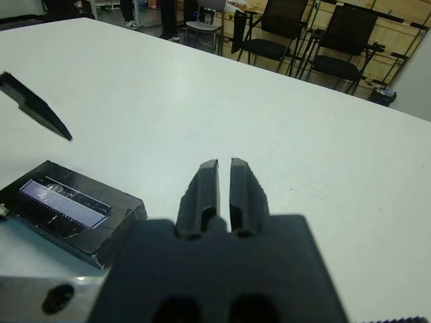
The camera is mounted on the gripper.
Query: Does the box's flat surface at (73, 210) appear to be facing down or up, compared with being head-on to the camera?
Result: Up.
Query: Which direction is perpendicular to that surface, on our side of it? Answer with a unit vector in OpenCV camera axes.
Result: x=0.10, y=-0.71, z=-0.70
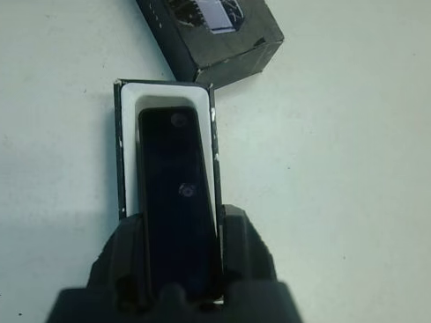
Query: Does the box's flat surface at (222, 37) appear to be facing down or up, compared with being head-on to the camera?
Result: Up.
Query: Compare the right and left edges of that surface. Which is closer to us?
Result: The left edge.
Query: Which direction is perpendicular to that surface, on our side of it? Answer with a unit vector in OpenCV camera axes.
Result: x=0.26, y=-0.33, z=-0.91
